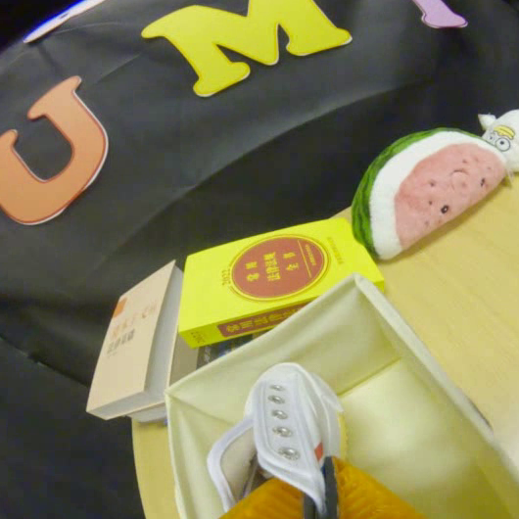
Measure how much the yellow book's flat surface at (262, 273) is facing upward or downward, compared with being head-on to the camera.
48 deg upward
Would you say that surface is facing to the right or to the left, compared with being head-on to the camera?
to the left
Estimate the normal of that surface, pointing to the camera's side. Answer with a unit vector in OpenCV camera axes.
[-0.26, -0.75, -0.61]
